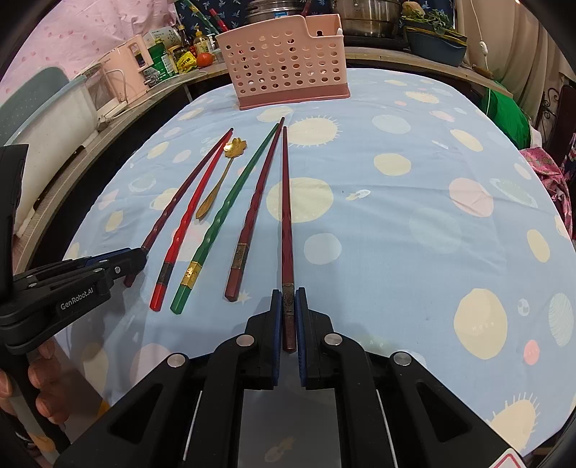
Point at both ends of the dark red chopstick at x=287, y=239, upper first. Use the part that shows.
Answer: x=284, y=126 and x=290, y=353
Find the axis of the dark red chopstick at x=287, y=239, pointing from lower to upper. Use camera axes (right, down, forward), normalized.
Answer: x=-0.02, y=-0.80, z=0.60
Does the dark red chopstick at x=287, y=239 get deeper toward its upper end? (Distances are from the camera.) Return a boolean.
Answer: True
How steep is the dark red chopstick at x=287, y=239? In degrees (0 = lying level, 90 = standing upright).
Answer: 0 degrees.
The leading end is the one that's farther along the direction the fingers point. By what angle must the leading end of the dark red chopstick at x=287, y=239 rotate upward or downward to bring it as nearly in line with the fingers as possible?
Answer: Turn it 40 degrees down.
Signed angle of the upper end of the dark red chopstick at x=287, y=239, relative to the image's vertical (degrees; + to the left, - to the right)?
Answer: 1
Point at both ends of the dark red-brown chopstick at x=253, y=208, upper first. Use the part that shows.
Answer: x=283, y=117 and x=229, y=300
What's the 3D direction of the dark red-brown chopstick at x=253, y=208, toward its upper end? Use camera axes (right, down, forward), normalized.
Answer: x=0.12, y=-0.81, z=0.58
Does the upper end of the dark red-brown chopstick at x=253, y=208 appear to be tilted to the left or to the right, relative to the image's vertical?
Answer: Right.
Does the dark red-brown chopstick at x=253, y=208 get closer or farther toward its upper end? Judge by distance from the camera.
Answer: Farther.
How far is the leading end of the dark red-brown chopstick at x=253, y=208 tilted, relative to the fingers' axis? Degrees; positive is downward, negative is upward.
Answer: -42
